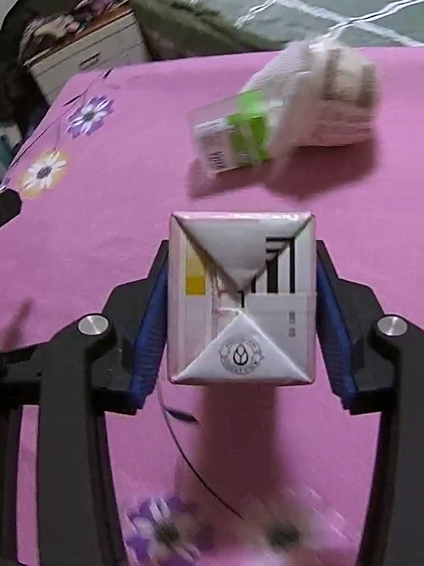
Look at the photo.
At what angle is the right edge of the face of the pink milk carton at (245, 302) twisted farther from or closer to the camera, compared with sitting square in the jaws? 2° farther from the camera
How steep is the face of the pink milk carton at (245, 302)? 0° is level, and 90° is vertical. 30°
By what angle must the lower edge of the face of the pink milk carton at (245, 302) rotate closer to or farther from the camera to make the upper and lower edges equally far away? turn it 2° farther from the camera
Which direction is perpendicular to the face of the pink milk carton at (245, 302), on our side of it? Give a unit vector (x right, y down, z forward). x=-0.04, y=-0.08, z=-1.00
